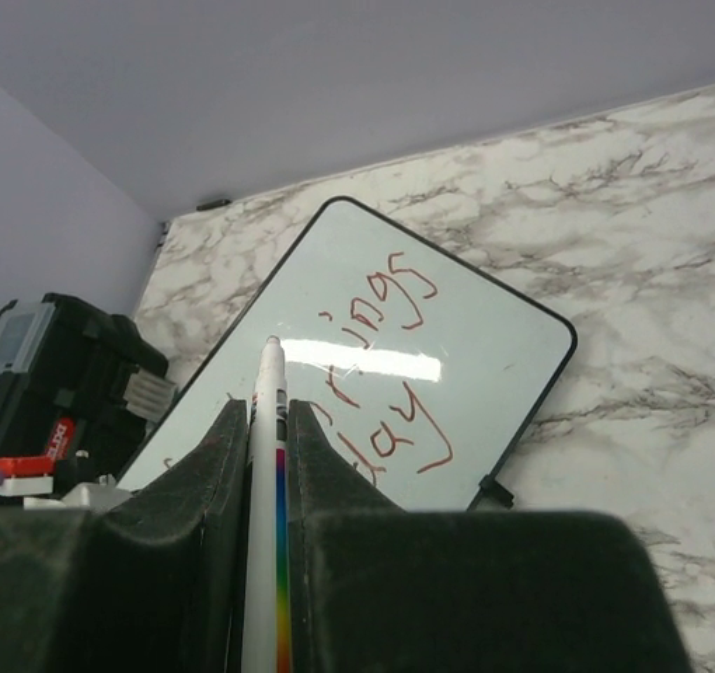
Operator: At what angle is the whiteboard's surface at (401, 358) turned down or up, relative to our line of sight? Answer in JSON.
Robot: {"direction": "up", "degrees": 14}
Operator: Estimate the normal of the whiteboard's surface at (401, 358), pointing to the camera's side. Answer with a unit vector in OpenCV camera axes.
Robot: (-0.04, -0.28, -0.96)
